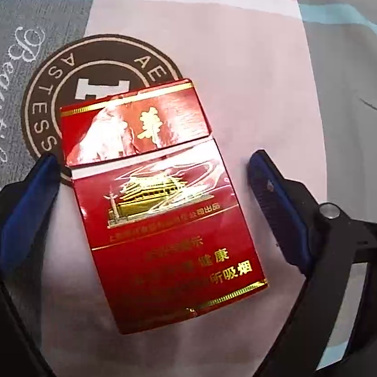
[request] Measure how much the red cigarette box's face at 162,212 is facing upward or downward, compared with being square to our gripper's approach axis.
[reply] Upward by 41°.
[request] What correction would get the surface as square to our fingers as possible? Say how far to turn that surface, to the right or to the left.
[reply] Turn it to the left by 1°.
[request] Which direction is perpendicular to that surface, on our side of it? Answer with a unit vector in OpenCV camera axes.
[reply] x=0.12, y=-0.08, z=-0.99
